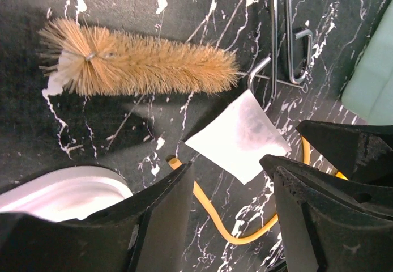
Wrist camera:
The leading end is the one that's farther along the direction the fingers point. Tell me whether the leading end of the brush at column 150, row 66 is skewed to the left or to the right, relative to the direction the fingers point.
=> right
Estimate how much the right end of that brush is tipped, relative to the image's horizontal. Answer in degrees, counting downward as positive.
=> 5
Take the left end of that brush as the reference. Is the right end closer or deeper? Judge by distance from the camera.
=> deeper
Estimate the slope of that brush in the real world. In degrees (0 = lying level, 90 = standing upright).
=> 6°
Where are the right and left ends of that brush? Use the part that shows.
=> column 238, row 74 and column 39, row 55
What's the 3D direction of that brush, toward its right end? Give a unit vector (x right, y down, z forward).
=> x=0.77, y=-0.12, z=0.63
